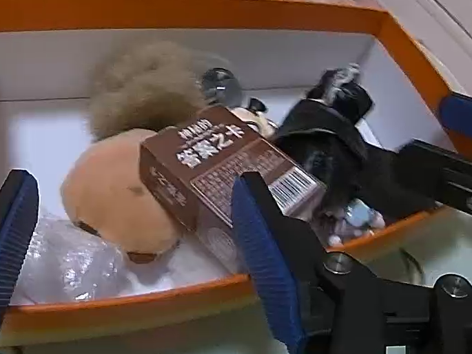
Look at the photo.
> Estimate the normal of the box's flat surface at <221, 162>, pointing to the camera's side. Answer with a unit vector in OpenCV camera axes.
x=0.19, y=-0.60, z=-0.77
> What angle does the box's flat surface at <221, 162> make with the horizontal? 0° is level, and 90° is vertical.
10 degrees.
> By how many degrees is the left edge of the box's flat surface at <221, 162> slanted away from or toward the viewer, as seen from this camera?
12 degrees toward.
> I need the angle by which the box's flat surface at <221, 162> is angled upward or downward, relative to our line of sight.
40 degrees up.
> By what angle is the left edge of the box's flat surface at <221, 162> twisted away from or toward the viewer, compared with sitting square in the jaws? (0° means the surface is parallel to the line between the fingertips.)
0 degrees.
